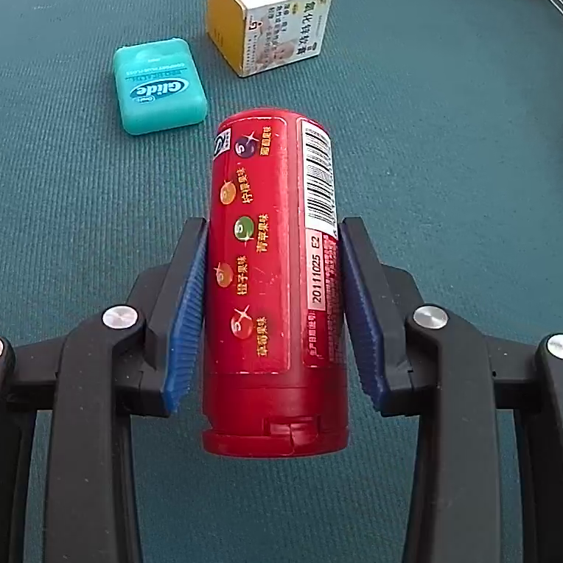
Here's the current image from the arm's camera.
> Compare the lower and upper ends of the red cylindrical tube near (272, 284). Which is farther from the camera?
Upper.
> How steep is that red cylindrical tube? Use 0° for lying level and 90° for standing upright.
6°.
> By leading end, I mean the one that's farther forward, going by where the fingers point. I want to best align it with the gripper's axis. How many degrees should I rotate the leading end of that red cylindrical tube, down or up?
Turn it down by 40°.
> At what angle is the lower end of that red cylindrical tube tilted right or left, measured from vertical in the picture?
Right by 2°.
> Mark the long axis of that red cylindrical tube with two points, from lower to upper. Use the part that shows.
(278, 456) and (267, 109)
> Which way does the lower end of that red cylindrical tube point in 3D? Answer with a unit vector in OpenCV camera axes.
x=0.04, y=0.97, z=-0.24
